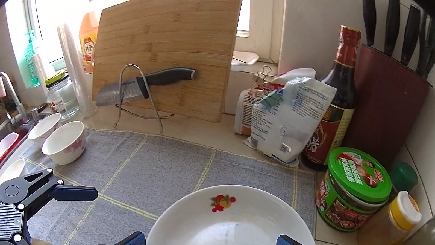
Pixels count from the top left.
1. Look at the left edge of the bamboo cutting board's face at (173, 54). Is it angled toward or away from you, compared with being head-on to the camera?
Away.
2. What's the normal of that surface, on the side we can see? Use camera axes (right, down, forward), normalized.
(-0.38, 0.14, -0.92)
